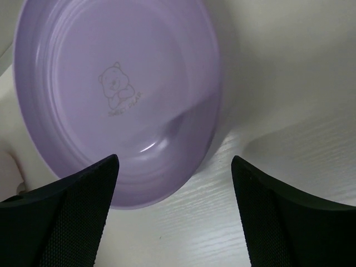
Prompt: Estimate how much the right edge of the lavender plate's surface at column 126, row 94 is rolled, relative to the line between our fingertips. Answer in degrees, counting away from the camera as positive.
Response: -23

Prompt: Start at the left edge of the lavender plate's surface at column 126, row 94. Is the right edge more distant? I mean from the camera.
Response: No

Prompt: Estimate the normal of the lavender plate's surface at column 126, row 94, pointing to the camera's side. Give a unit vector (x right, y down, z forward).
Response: x=-0.41, y=0.17, z=-0.89

